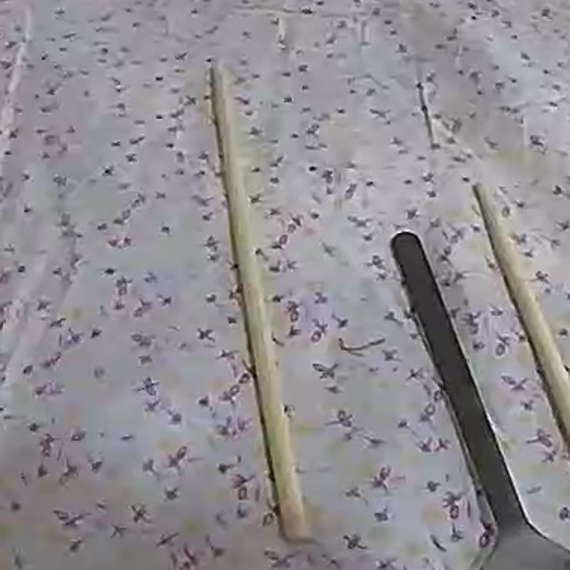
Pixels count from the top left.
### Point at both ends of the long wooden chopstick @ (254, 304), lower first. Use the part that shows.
(297, 541) and (217, 64)

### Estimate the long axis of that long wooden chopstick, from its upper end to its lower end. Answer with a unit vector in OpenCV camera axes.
x=0.14, y=0.72, z=-0.68

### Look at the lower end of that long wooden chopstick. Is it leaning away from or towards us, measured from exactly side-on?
towards

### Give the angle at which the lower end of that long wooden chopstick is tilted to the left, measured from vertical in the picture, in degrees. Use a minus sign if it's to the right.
-9

